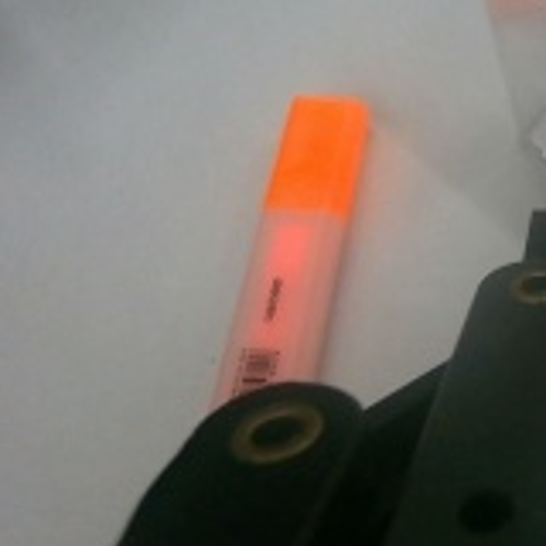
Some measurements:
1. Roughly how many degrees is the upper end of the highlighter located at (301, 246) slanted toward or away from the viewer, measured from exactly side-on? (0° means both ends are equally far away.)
away from the viewer by 17°
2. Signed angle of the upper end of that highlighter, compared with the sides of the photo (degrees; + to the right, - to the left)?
12
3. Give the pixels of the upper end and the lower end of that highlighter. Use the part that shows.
(333, 93) and (267, 409)
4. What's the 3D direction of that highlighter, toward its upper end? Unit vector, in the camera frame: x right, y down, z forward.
[0.17, -0.95, 0.25]
